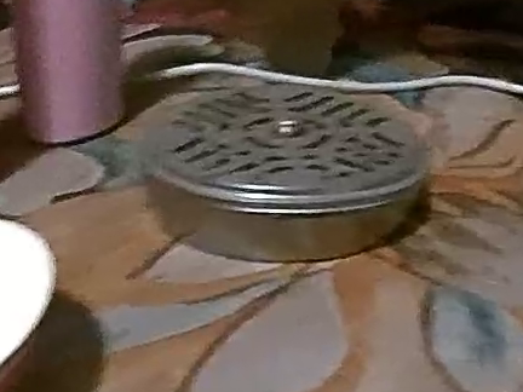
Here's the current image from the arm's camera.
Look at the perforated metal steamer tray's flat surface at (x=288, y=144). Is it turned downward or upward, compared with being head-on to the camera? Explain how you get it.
Normal (right, down, forward): (0.05, -0.87, -0.50)
Result: upward
